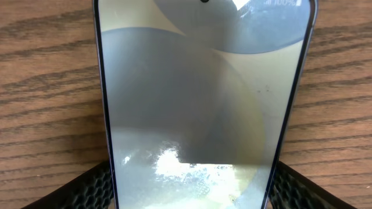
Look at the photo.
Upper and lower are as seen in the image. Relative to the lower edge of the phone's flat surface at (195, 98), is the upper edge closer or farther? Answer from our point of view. Closer.
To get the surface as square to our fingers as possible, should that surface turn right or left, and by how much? 0 degrees.
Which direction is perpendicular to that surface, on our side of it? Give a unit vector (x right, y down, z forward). [-0.01, 0.35, -0.94]
